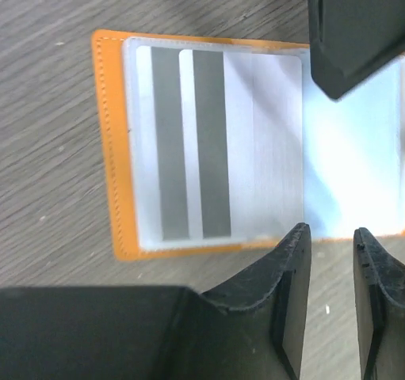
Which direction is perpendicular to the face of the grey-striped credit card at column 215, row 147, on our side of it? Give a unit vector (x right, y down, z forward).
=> x=-0.16, y=0.11, z=-0.98
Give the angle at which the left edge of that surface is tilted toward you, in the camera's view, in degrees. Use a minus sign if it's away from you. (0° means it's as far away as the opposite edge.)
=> -7
